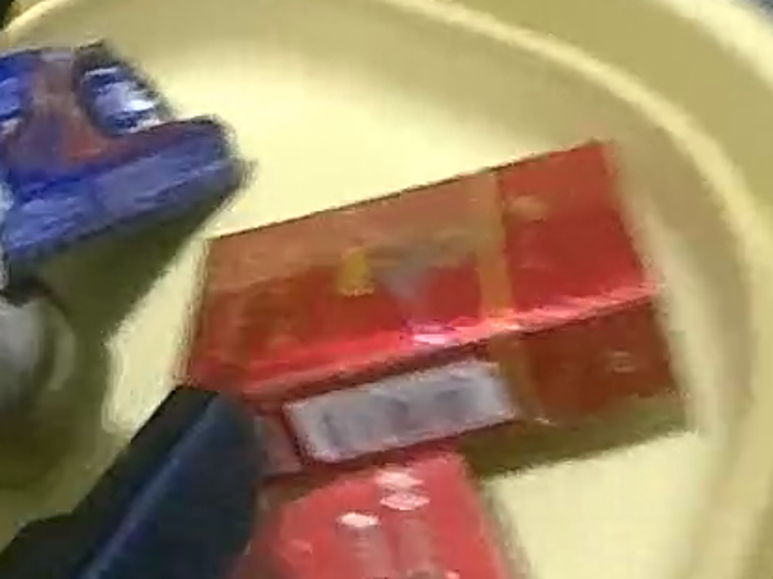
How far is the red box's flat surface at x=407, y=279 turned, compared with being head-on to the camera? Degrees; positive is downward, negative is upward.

-50

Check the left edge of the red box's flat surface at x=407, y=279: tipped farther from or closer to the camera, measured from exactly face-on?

farther from the camera

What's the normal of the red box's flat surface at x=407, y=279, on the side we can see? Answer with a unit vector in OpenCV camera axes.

[-0.29, -0.73, -0.62]

